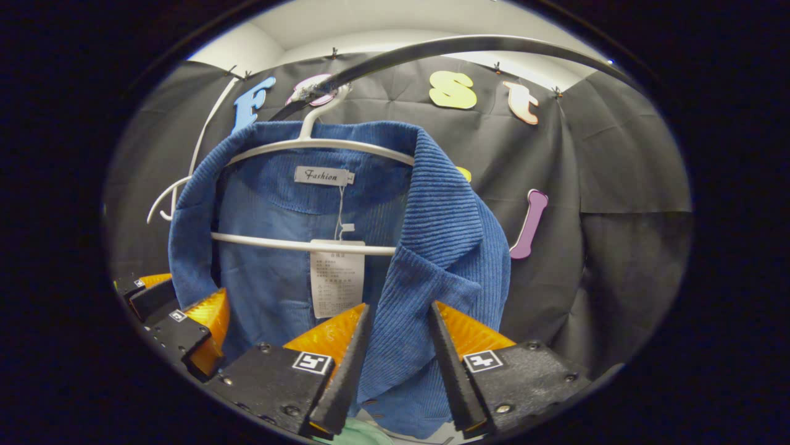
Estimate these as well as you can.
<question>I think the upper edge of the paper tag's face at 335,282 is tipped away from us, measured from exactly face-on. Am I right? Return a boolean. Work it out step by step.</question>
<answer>Normal (right, down, forward): x=0.23, y=0.12, z=-0.97
Result: false</answer>
